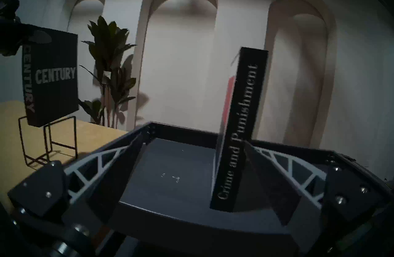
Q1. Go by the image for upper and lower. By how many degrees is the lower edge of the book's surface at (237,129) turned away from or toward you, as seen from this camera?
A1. 15 degrees away

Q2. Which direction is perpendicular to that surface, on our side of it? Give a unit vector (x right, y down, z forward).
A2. [-0.20, 0.26, -0.95]

